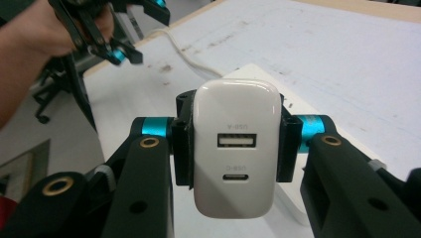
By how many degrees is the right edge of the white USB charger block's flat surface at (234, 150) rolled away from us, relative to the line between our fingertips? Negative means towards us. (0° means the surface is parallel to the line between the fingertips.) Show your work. Normal (right, down, forward): x=-0.04, y=0.16, z=-0.99
Line between the fingertips: x=1.00, y=0.01, z=0.01
Result: -3
